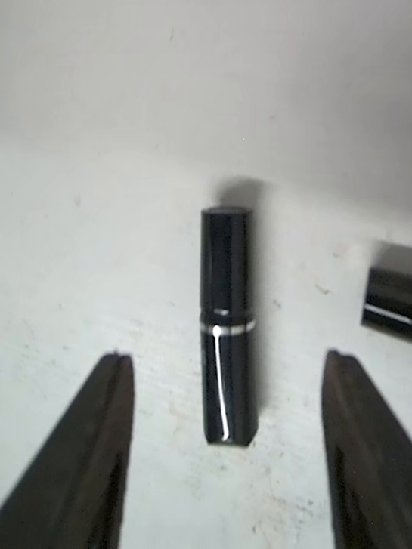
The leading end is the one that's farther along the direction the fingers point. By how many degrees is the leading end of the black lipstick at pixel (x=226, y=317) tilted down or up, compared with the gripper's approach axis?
up by 56 degrees

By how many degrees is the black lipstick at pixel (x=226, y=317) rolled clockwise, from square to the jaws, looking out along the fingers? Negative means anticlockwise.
-1

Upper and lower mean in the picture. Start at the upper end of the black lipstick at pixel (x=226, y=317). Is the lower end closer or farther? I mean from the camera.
farther

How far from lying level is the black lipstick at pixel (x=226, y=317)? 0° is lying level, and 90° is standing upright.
2 degrees

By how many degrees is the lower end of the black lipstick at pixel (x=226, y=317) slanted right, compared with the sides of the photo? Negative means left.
1

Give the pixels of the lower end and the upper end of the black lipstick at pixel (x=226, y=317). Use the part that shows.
(x=227, y=446) and (x=225, y=207)

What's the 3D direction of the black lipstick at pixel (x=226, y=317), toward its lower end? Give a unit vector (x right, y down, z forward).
x=0.01, y=0.98, z=0.19

